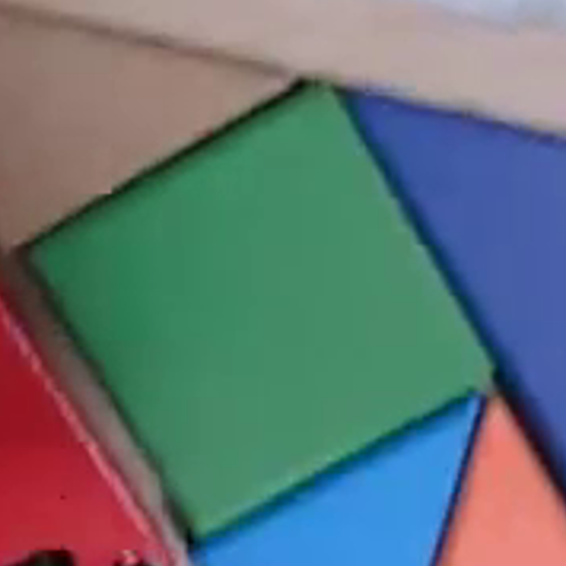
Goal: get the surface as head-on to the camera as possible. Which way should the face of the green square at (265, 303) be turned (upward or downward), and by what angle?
turn it upward by 2 deg
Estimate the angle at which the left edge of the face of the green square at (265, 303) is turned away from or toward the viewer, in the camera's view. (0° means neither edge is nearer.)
toward the viewer by 4 deg
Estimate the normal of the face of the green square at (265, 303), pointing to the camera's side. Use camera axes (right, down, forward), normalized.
x=0.09, y=0.03, z=-1.00
